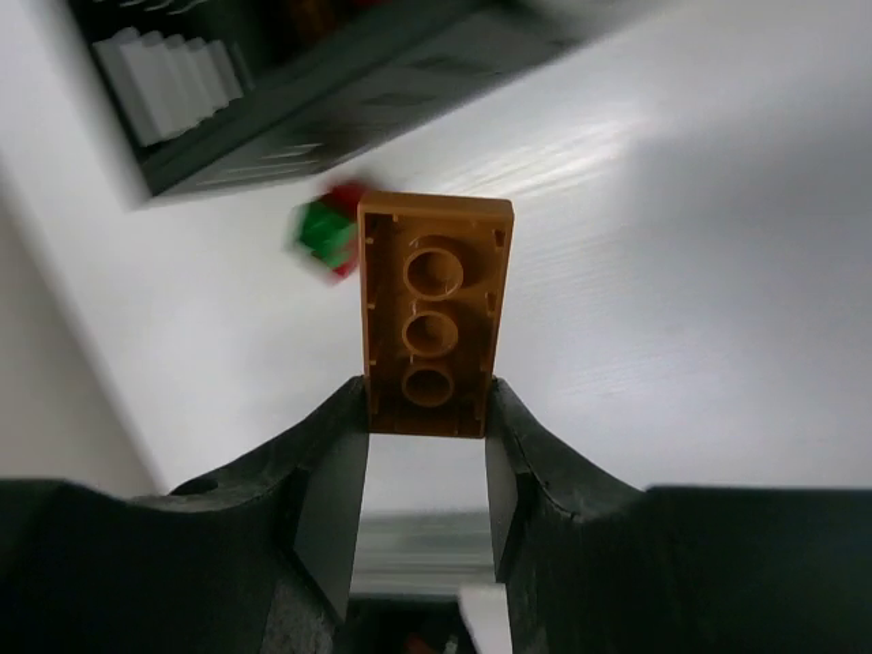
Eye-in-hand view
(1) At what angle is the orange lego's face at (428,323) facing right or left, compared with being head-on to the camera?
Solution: 6 degrees left.
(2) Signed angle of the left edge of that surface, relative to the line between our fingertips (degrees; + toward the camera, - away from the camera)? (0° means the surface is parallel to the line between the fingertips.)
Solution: -3
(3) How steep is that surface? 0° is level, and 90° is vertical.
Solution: 25 degrees.
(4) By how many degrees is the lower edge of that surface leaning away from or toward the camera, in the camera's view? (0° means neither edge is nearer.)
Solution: 29 degrees away.
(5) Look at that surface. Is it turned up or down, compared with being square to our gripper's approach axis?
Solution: Up.
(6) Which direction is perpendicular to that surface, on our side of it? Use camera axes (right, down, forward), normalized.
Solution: (-0.07, 0.50, -0.87)
